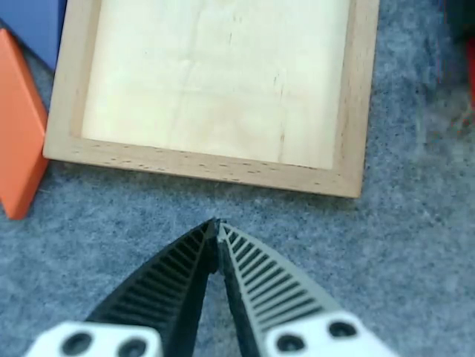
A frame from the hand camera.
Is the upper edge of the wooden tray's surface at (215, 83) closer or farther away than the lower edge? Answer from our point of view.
Farther away
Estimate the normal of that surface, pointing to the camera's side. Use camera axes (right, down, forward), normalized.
x=-0.02, y=-0.11, z=-0.99
